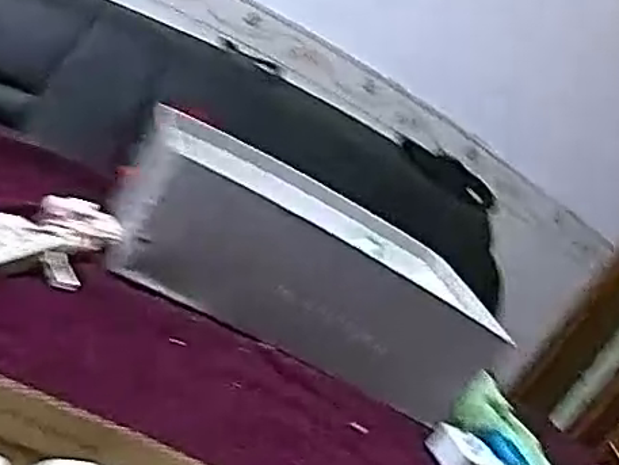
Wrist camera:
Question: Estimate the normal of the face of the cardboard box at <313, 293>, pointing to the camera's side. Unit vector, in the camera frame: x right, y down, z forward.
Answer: x=0.17, y=0.34, z=-0.93

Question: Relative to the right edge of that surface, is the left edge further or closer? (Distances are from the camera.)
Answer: Closer.

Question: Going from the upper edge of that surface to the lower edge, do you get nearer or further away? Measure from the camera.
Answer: Further away.

